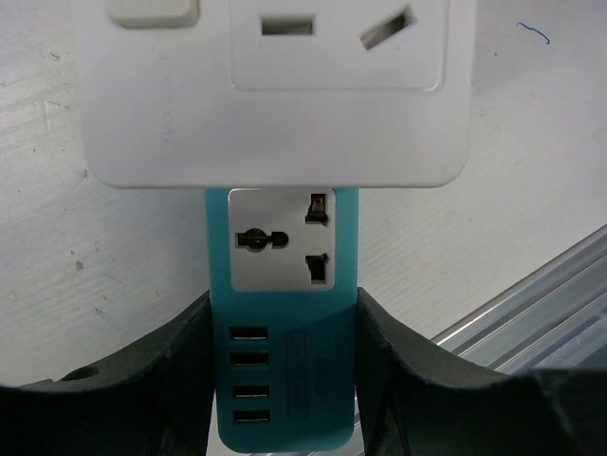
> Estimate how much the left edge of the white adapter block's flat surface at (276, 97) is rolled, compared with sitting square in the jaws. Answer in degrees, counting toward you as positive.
1
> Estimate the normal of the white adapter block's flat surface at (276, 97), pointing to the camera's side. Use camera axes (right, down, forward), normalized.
[0.01, 0.17, -0.98]
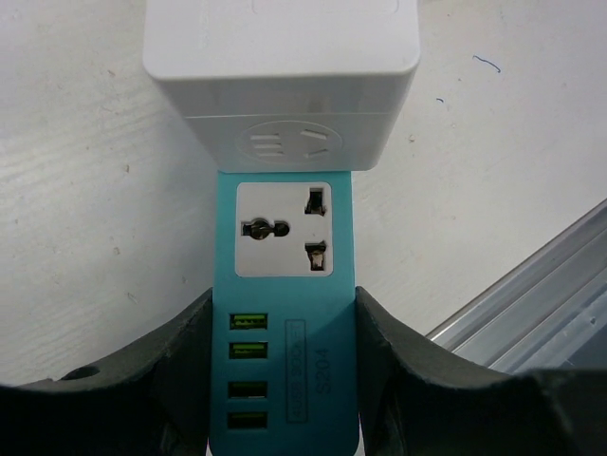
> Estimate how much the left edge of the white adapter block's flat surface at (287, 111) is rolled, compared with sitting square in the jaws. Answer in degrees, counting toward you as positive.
3
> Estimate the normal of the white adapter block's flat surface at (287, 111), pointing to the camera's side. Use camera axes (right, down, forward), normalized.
[0.04, 0.98, -0.20]
